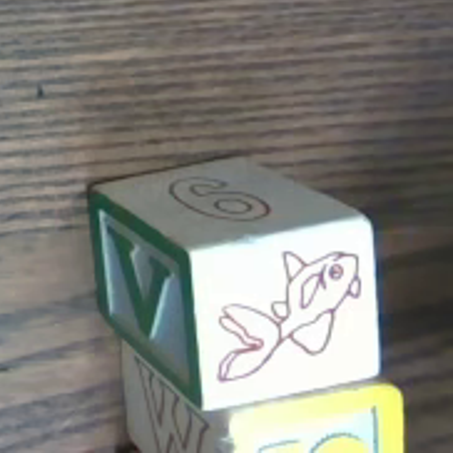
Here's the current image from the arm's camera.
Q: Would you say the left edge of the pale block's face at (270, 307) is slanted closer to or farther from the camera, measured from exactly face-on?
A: closer to the camera
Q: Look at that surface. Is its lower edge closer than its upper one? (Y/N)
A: N
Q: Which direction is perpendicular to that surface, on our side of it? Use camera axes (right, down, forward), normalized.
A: (0.58, 0.36, -0.73)
